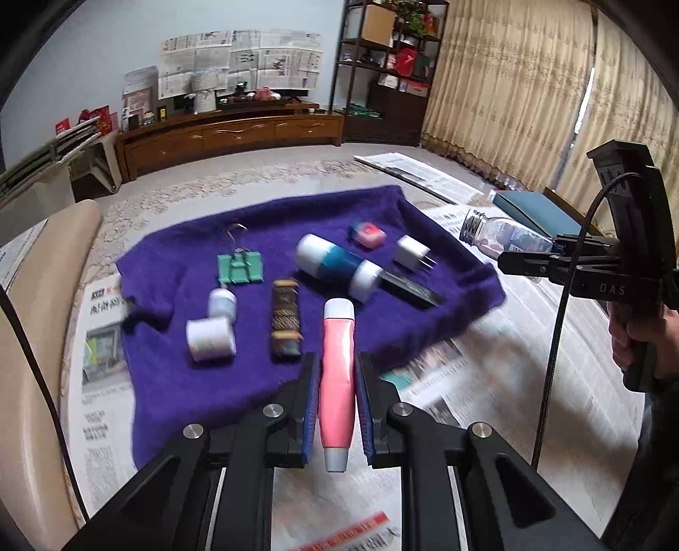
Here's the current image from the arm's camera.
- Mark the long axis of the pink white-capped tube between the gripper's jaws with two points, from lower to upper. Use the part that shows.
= column 335, row 472 and column 340, row 298
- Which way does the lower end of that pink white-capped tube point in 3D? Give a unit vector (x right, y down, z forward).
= [-0.02, 0.79, -0.61]
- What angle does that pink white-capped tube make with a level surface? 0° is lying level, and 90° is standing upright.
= 10°.
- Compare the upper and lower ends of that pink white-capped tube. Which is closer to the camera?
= Lower.
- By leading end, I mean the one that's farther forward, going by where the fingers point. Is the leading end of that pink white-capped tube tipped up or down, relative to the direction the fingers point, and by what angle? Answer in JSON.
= {"direction": "up", "degrees": 42}
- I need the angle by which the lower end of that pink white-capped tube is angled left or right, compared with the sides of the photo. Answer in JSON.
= {"direction": "left", "degrees": 2}
